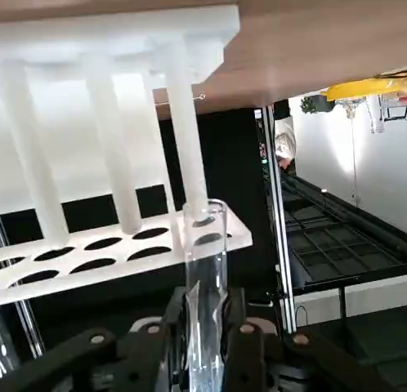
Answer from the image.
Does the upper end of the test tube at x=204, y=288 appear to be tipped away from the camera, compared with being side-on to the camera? no
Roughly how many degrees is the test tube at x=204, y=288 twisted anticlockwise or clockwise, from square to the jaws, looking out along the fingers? clockwise by 2 degrees
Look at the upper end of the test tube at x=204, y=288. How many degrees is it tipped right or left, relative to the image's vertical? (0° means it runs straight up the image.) right by 1 degree
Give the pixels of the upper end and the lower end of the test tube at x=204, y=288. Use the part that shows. x=206, y=199 and x=202, y=391
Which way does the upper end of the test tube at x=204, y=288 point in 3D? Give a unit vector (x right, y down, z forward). x=0.02, y=-0.99, z=-0.11
